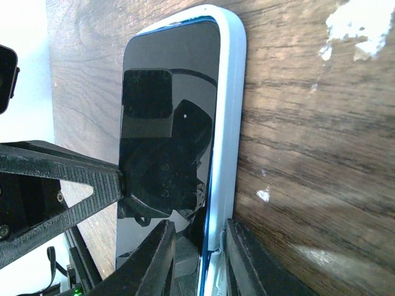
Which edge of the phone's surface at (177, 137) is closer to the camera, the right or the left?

Right

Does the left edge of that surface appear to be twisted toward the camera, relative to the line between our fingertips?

No

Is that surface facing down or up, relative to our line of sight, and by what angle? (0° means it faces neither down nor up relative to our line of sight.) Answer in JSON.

{"direction": "down", "degrees": 2}

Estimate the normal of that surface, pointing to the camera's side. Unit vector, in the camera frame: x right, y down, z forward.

[-0.70, 0.06, -0.72]

